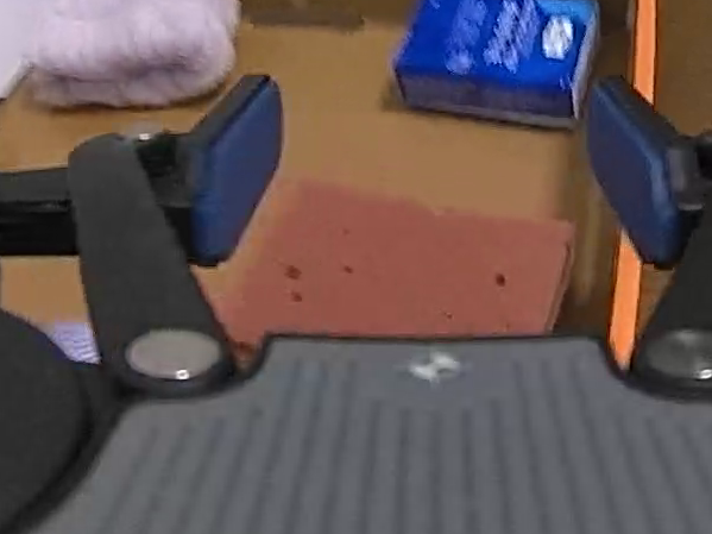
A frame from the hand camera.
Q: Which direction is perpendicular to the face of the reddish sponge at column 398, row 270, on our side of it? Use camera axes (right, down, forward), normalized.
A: (-0.16, -0.67, -0.72)
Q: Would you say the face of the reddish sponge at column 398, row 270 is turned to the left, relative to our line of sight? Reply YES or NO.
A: YES
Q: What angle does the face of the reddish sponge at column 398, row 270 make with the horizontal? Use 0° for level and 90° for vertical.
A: 9°.
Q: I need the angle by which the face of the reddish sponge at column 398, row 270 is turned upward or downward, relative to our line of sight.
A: 43° up.
